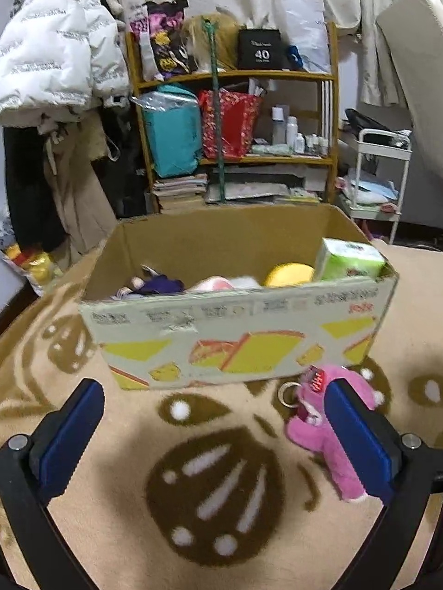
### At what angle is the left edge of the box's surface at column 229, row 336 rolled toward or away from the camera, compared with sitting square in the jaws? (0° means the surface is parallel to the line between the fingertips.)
Toward by 4 degrees.

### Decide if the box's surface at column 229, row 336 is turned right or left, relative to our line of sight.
Right.

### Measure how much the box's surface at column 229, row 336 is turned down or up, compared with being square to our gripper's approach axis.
Down by 26 degrees.

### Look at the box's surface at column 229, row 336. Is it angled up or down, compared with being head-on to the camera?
Down.

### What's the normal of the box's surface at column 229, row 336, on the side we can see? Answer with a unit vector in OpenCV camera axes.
x=0.10, y=0.65, z=-0.76

